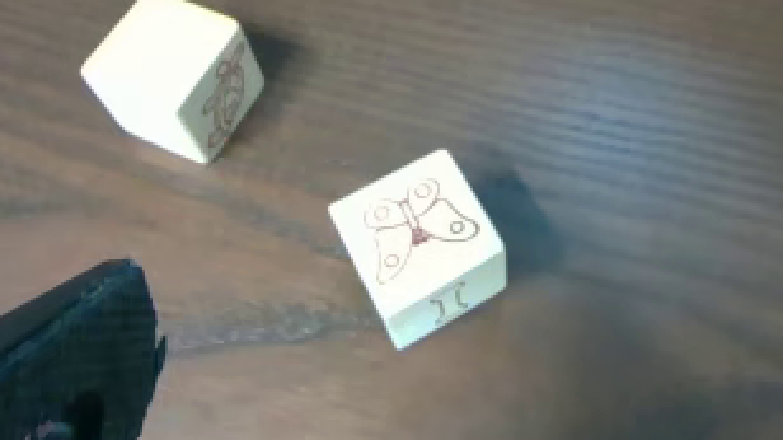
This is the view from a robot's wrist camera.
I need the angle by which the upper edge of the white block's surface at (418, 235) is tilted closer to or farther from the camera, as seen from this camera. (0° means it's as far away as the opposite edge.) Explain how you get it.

Normal (right, down, forward): (-0.10, -0.31, -0.95)
Result: 17 degrees farther from the camera.

